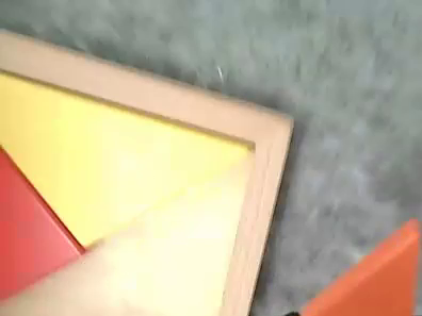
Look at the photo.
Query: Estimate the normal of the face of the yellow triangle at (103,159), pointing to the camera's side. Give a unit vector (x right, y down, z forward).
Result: [-0.23, 0.22, -0.95]
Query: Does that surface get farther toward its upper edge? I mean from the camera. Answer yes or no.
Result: No.
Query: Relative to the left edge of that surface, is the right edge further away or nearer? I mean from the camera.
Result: Nearer.
